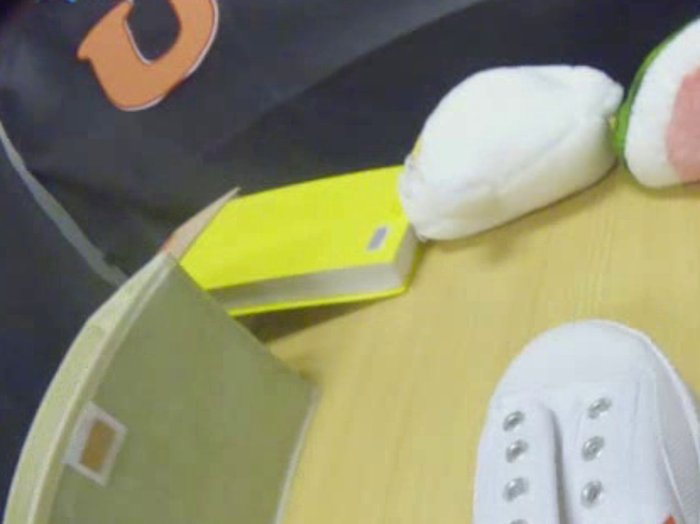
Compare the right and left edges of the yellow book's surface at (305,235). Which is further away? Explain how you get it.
Normal (right, down, forward): [-0.28, -0.74, -0.61]
Result: left

